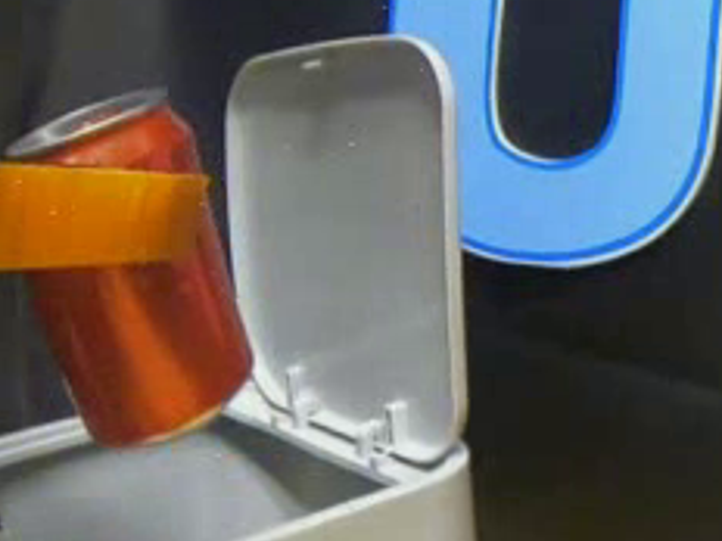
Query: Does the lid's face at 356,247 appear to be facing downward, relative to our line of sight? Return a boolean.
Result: True
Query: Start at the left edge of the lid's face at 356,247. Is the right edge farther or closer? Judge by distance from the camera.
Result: Closer.
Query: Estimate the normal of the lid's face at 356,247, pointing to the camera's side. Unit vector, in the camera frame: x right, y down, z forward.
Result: x=-0.84, y=0.17, z=-0.52
